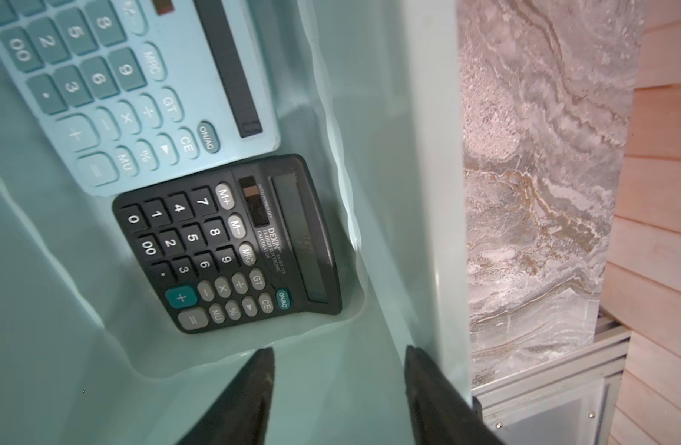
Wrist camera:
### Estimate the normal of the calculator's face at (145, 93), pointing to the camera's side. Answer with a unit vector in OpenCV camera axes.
[-0.01, 0.39, -0.92]

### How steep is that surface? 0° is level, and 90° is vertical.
10°

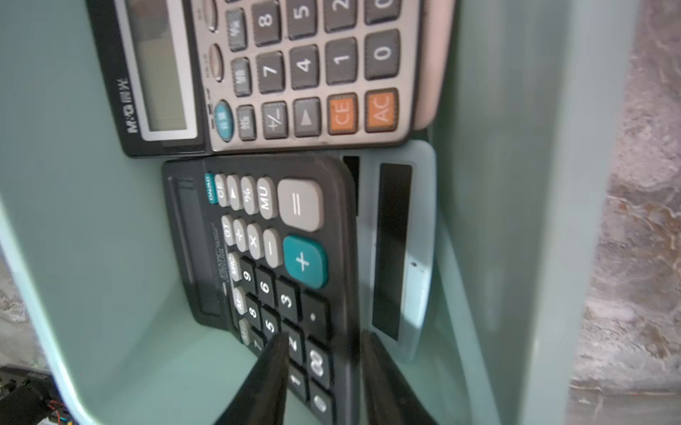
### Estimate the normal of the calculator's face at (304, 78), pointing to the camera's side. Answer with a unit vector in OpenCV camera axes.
[-0.25, 0.27, -0.93]

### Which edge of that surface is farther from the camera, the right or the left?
left

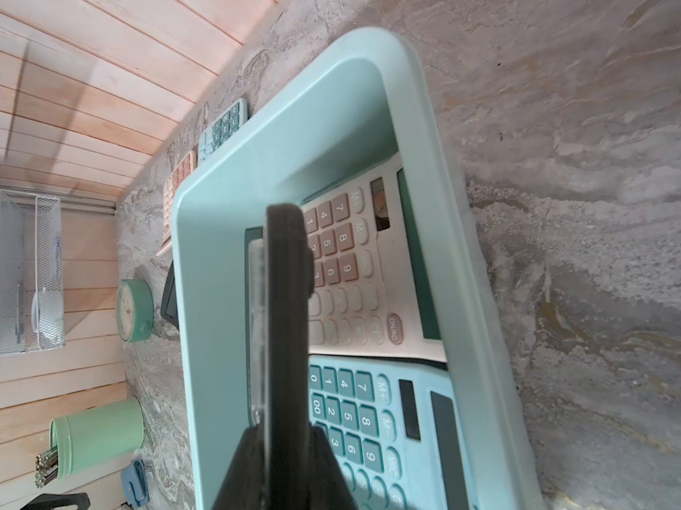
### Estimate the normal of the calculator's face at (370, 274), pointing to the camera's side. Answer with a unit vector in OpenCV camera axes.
[-0.67, 0.00, -0.74]

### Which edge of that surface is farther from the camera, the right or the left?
left

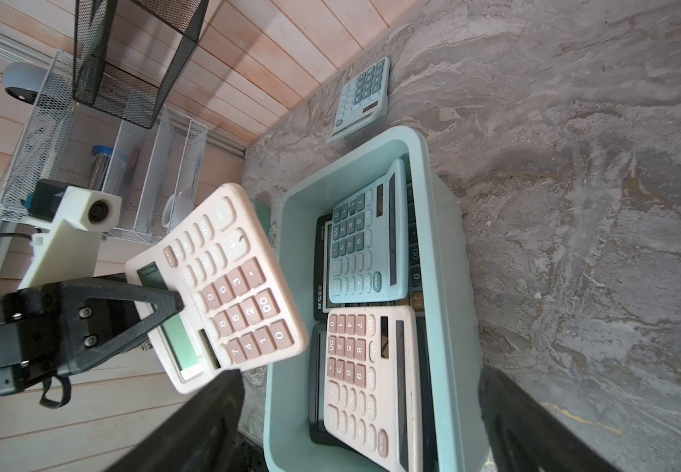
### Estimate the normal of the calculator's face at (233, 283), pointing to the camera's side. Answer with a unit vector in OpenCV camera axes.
[-0.42, 0.15, -0.89]

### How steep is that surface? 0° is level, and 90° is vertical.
30°

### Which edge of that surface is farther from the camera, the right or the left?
left

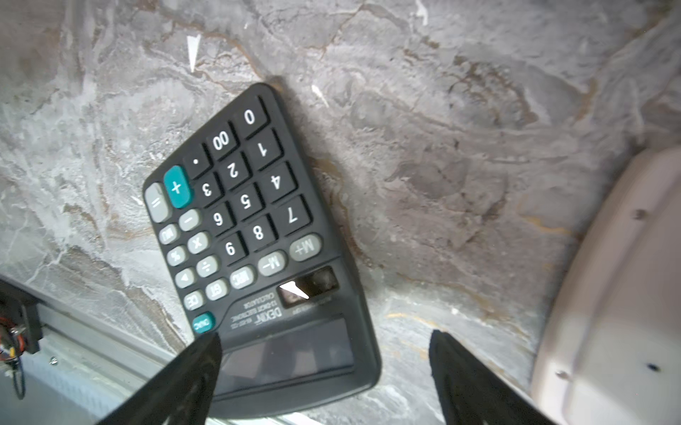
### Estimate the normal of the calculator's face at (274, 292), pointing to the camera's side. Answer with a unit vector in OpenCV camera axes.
[-0.26, 0.05, -0.96]

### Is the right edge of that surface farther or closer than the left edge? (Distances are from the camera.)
closer

